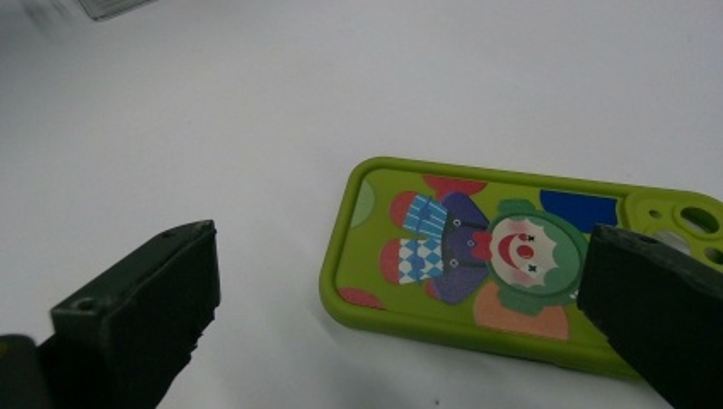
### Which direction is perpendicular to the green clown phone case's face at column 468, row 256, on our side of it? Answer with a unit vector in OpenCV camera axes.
[-0.07, -0.58, -0.81]

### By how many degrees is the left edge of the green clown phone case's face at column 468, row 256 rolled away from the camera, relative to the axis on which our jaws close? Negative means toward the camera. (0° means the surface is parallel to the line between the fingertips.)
5

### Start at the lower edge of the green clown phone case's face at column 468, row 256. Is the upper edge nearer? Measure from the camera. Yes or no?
no

